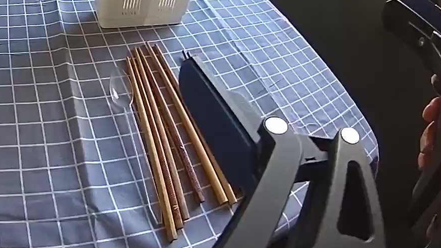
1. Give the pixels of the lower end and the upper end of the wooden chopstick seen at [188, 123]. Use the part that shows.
[223, 205] and [149, 41]
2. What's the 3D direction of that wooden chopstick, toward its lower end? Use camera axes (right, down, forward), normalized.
x=0.45, y=0.80, z=-0.38
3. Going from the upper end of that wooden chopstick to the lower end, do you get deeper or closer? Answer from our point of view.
closer
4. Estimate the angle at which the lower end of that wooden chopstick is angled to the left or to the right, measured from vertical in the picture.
to the right by 24 degrees
